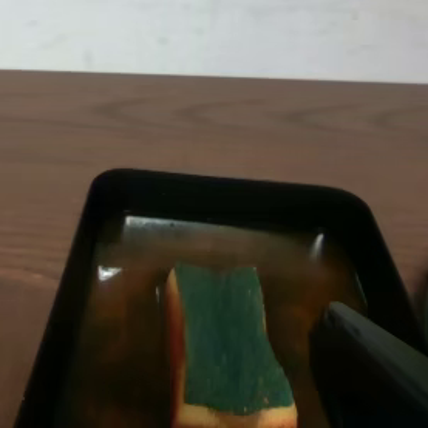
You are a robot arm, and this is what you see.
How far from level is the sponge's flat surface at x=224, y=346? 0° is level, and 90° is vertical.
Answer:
1 deg
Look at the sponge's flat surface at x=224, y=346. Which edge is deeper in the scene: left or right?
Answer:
right
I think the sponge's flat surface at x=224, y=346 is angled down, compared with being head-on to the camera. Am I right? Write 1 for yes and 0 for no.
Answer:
0
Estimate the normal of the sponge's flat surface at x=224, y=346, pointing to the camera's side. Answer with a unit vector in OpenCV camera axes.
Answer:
(0.12, -0.77, -0.63)
